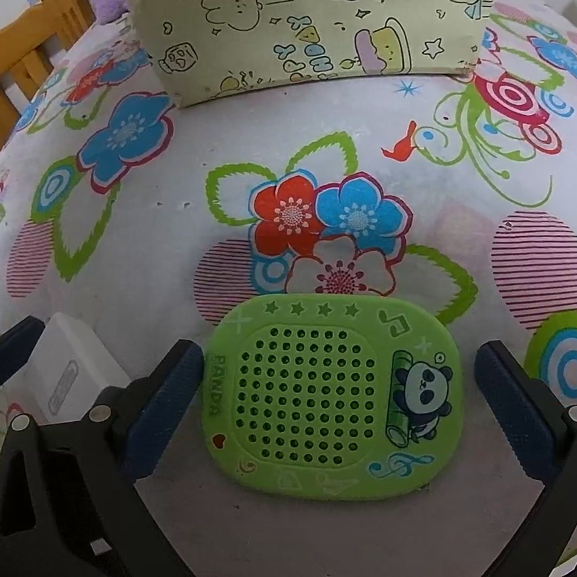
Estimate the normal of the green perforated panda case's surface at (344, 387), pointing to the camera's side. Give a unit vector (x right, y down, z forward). (-0.18, -0.33, -0.93)
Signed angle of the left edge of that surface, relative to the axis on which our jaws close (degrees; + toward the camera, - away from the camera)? -2
